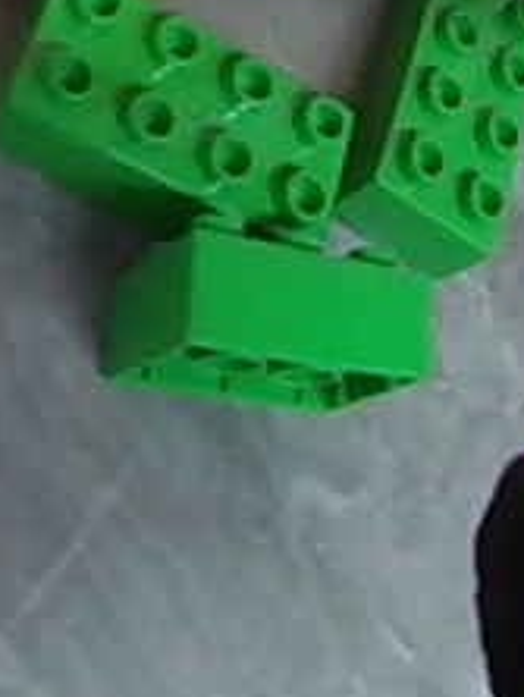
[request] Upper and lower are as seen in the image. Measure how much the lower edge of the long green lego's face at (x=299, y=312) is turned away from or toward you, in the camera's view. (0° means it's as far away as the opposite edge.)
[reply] toward by 13 deg
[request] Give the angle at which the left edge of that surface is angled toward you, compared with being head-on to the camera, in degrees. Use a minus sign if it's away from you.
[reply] 33
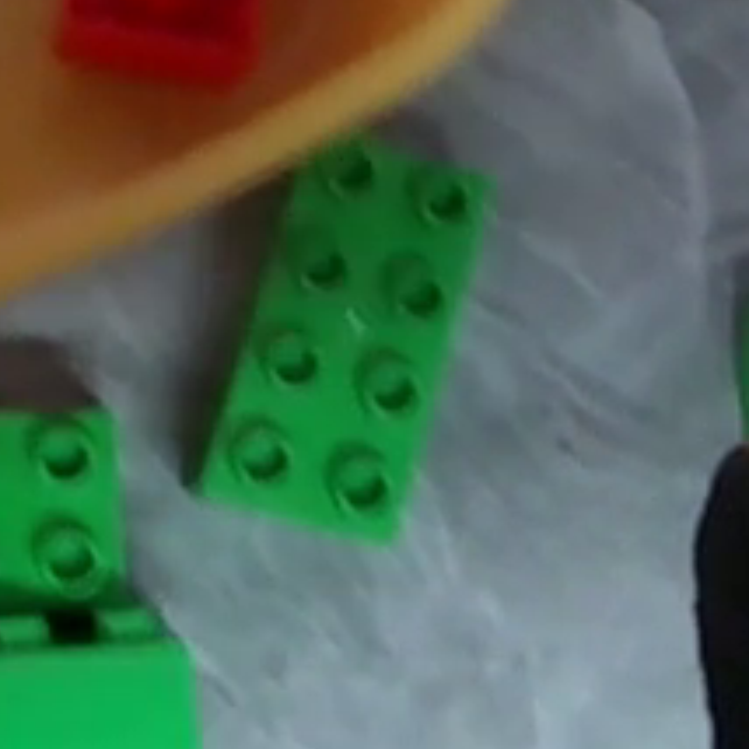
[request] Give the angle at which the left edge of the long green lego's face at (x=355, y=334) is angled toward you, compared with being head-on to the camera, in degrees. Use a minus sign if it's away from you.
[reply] 13
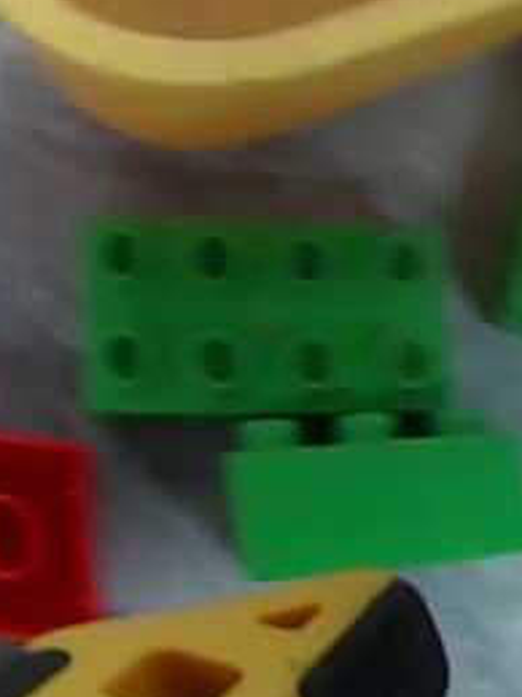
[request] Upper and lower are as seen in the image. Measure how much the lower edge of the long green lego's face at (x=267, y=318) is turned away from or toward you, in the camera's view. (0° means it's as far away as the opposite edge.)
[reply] toward by 9 deg
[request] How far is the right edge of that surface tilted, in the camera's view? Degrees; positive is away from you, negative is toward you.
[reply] 2
